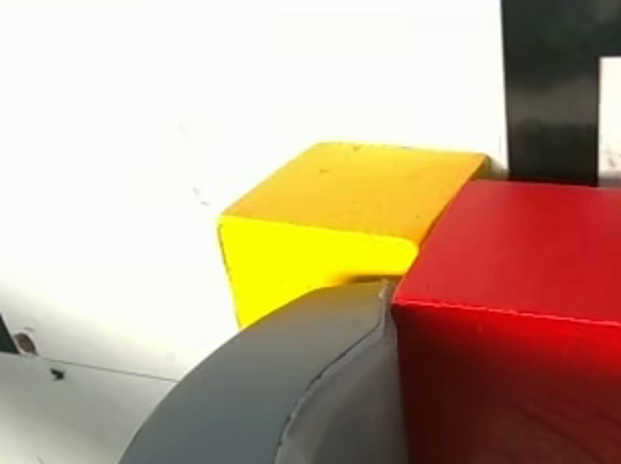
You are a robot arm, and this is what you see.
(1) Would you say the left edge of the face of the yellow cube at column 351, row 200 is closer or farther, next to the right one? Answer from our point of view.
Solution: Farther
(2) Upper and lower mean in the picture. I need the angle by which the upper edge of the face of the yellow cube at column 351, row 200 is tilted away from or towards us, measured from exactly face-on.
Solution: 66 deg away from us
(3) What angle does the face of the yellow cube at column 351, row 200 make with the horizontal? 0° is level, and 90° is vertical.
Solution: 89 deg
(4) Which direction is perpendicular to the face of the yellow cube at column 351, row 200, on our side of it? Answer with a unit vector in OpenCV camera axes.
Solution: [-0.13, -0.89, -0.43]
